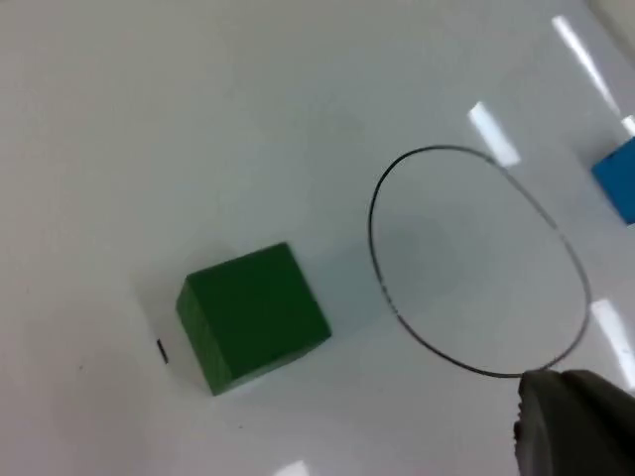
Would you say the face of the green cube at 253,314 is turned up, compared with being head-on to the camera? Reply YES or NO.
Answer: YES
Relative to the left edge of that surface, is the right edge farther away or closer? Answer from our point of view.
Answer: farther away
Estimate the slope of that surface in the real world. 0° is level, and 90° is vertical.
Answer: 1°
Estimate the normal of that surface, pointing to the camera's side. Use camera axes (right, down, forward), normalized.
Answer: (0.29, -0.41, -0.87)
